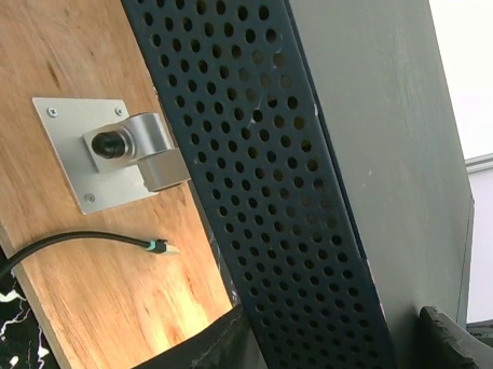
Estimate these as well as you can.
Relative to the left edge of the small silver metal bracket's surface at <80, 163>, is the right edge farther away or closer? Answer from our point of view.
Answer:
Farther away
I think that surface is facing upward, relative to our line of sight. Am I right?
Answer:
Yes
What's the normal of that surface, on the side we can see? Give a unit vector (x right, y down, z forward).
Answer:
x=0.83, y=-0.26, z=-0.50
